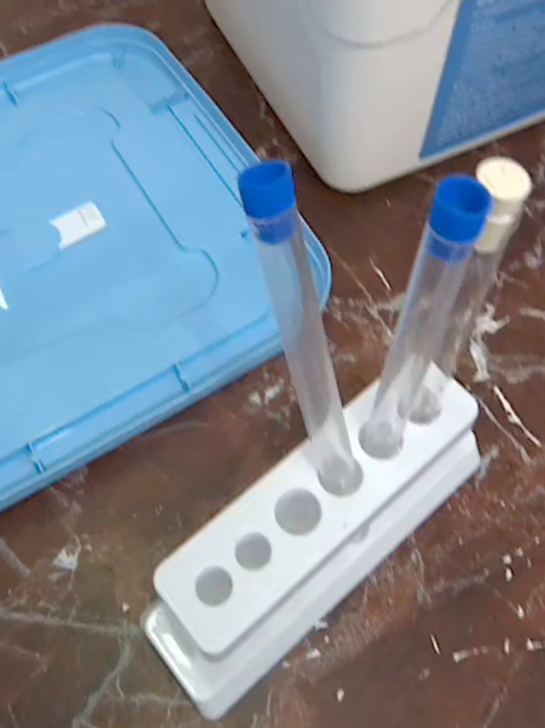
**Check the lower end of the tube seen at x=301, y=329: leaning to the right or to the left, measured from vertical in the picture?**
to the right

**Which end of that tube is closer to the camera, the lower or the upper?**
the upper end

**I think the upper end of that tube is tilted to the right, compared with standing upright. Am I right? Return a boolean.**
false

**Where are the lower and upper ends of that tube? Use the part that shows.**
x=341, y=496 and x=261, y=162

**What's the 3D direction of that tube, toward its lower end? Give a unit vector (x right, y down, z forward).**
[0.21, 0.72, 0.66]

